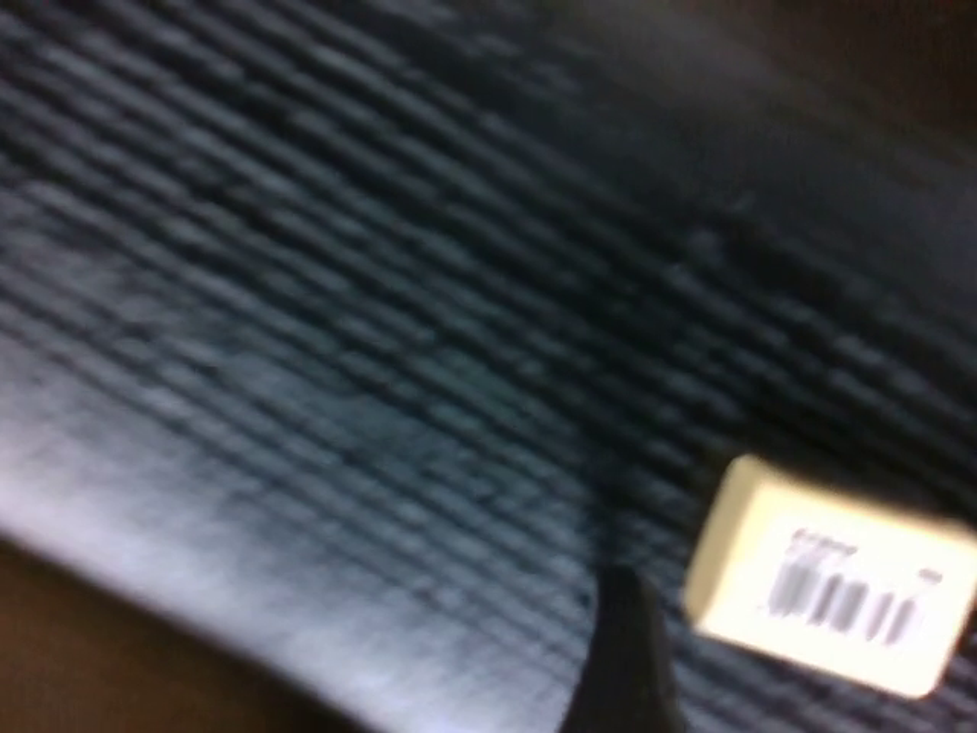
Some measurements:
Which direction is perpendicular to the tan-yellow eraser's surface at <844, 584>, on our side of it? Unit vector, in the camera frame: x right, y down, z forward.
(-0.01, 0.10, -0.99)

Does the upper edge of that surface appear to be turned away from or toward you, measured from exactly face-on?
Toward

